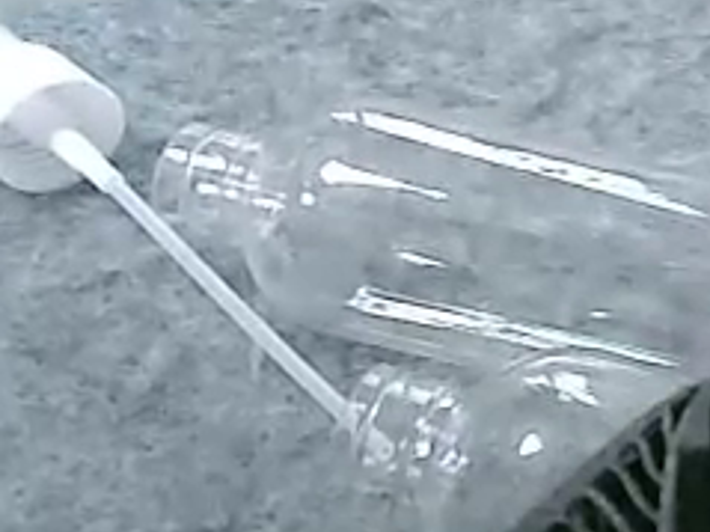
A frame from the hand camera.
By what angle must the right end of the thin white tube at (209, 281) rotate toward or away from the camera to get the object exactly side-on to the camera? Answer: turn it 39° away from the camera
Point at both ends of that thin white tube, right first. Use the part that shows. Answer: (351, 421) and (58, 130)
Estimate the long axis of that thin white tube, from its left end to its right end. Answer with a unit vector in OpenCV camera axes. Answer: (0.57, 0.58, -0.58)
